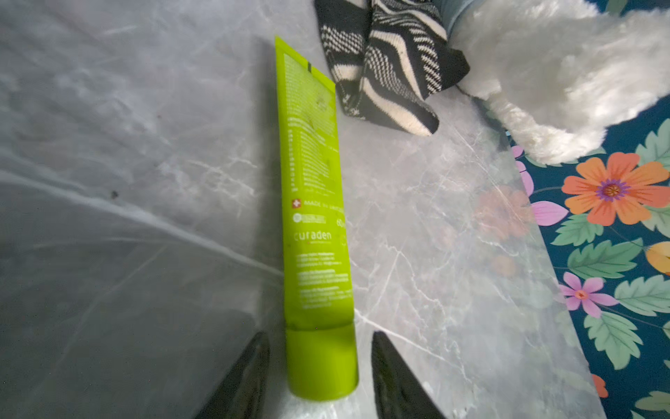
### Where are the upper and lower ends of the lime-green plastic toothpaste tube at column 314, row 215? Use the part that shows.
column 304, row 37 and column 324, row 400

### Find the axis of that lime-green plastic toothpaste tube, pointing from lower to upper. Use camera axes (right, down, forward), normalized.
[-0.08, -0.95, 0.30]

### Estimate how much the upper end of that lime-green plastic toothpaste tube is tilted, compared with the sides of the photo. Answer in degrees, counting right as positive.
-3

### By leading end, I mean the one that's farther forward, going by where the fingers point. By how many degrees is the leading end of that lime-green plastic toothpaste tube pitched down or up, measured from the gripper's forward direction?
up by 45 degrees

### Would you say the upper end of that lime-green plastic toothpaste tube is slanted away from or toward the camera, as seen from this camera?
away from the camera

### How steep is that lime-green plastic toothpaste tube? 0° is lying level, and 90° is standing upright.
4 degrees

